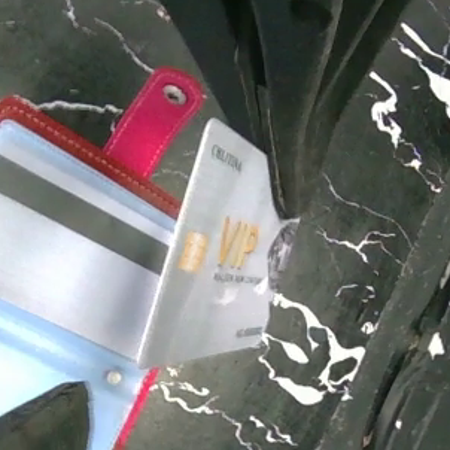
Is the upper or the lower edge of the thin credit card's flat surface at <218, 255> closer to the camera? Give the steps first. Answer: Normal (right, down, forward): x=0.90, y=0.20, z=-0.39
Result: upper
